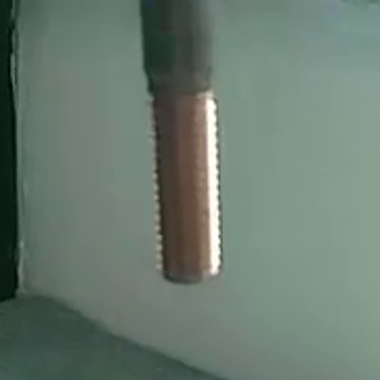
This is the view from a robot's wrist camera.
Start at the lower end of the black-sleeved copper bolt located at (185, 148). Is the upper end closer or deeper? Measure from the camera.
Closer.
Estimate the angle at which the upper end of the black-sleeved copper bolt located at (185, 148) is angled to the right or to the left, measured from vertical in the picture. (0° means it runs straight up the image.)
To the left by 3°.
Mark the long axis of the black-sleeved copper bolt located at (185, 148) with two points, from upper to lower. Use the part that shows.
(178, 0) and (192, 282)
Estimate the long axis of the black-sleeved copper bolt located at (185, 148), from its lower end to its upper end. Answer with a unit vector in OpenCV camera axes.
x=-0.03, y=-0.98, z=-0.21
